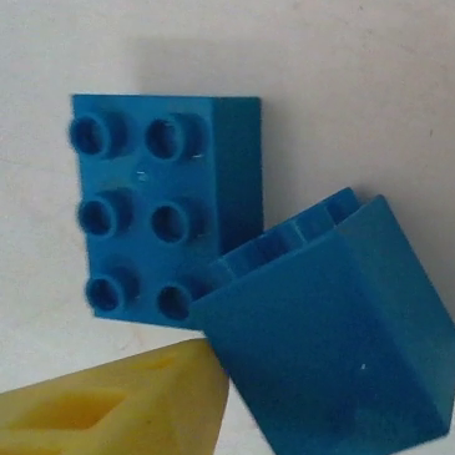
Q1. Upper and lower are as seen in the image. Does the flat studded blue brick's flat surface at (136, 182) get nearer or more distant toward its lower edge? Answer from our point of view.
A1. More distant

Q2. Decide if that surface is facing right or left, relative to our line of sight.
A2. Left

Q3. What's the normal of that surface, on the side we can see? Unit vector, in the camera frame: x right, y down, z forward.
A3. (-0.52, 0.23, -0.82)

